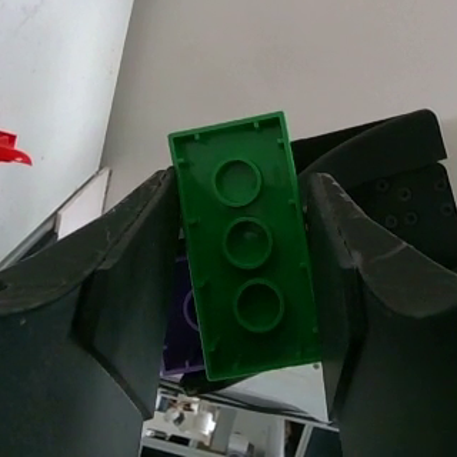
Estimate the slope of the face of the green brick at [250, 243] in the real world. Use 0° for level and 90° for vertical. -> 85 degrees
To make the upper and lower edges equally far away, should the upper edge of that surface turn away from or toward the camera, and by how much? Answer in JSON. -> {"turn": "toward", "degrees": 2}
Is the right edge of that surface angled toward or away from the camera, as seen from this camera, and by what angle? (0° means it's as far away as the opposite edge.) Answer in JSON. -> {"direction": "toward", "degrees": 1}
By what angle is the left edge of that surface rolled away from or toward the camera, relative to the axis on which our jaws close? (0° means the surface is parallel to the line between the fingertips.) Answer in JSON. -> {"direction": "toward", "degrees": 1}
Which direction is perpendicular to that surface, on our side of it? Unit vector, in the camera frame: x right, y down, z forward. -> x=-0.06, y=-0.06, z=-1.00
